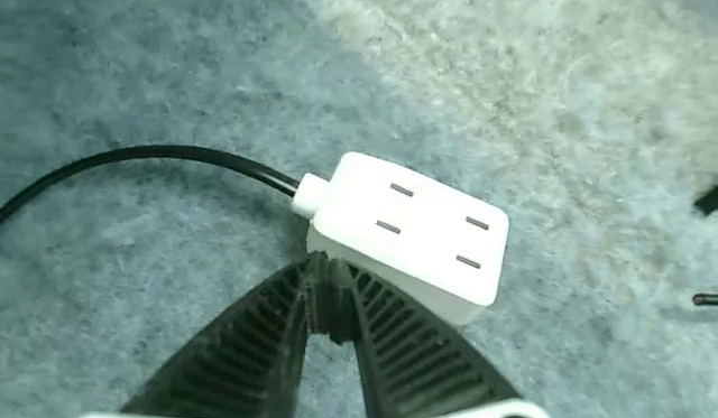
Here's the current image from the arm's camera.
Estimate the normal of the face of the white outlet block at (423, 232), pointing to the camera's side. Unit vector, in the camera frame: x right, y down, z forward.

[0.04, -0.18, -0.98]

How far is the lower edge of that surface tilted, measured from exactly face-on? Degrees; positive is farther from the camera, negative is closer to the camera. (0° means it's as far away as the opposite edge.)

-8

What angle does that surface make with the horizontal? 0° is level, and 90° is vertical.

14 deg

